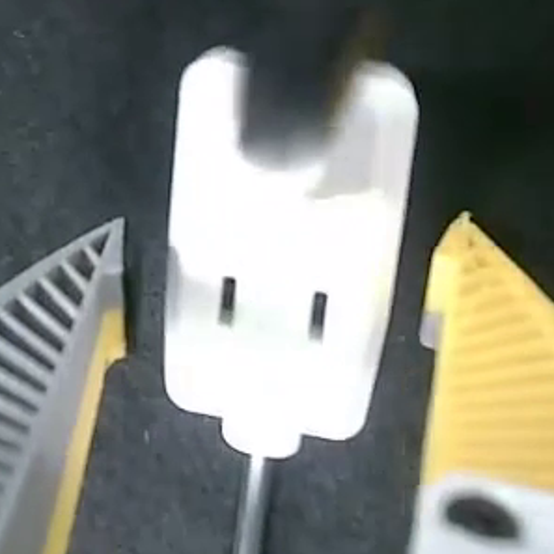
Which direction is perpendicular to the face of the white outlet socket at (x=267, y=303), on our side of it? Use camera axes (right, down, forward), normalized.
x=-0.11, y=0.29, z=-0.95
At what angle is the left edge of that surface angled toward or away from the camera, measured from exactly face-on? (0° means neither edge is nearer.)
away by 7 degrees
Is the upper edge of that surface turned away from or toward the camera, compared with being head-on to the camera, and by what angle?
toward by 19 degrees
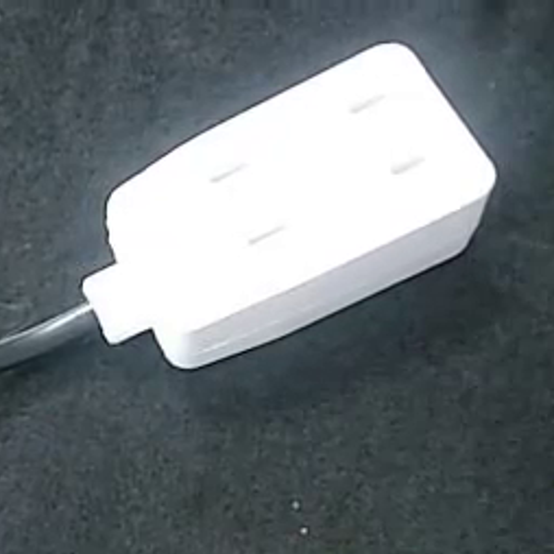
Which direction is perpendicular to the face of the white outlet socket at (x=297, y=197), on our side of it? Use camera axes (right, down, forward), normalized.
x=0.03, y=-0.40, z=-0.92
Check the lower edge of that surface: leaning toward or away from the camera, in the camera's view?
toward
